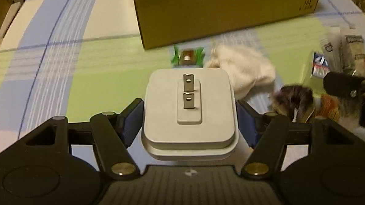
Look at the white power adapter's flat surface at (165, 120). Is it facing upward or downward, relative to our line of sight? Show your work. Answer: Normal (right, down, forward): (-0.05, -0.52, -0.86)
Result: up
